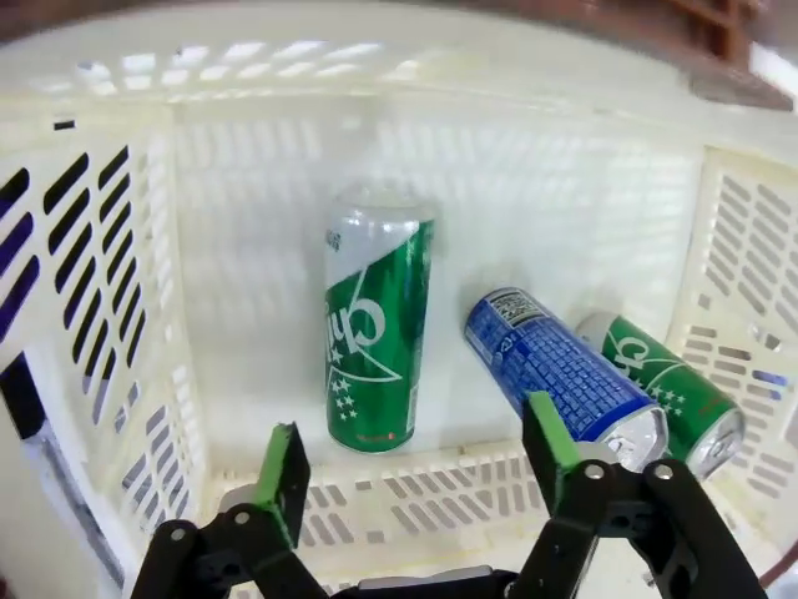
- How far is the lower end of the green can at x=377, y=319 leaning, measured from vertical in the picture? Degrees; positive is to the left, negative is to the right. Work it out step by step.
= Ends: lower x=371, y=452; upper x=384, y=186
Result: 3
